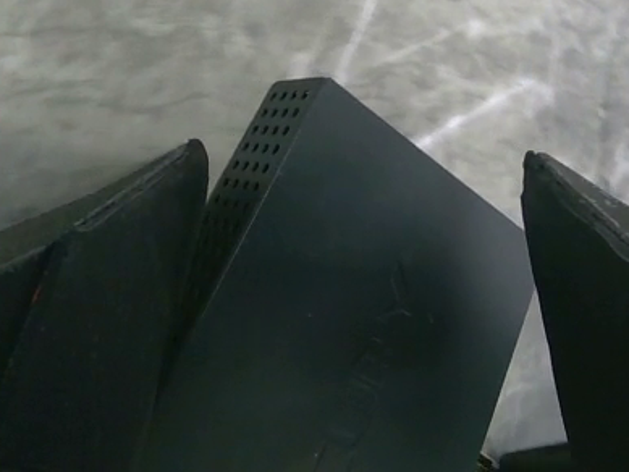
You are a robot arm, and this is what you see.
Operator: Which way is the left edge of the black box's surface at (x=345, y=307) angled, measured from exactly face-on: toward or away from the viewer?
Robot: Toward.
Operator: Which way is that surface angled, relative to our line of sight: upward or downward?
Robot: Down.
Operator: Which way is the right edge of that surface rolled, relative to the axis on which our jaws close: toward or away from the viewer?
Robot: Away.
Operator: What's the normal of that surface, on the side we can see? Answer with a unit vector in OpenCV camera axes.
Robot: x=0.54, y=0.11, z=-0.83
